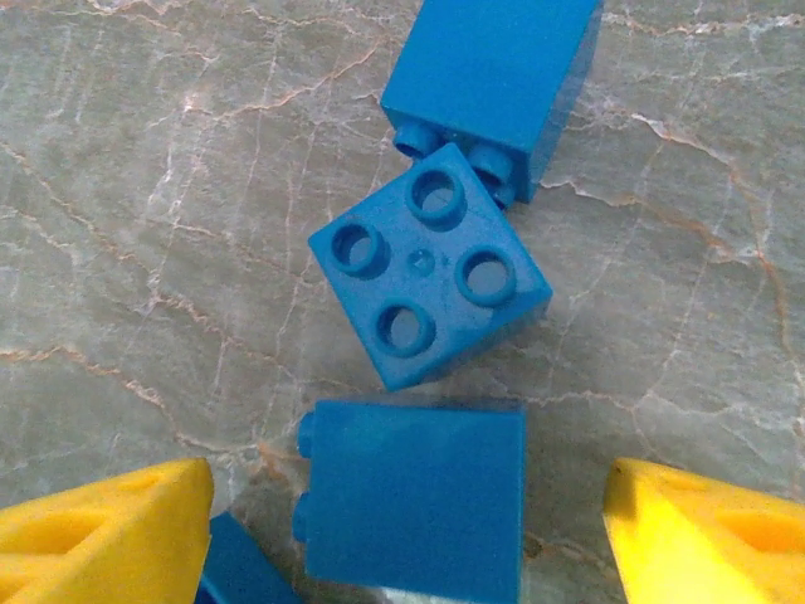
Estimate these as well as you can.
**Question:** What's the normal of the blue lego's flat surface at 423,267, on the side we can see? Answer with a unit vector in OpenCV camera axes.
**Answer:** x=-0.22, y=-0.09, z=-0.97

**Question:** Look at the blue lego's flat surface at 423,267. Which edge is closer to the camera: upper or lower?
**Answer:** Lower.

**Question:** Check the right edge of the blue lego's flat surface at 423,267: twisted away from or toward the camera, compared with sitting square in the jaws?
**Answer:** Toward.

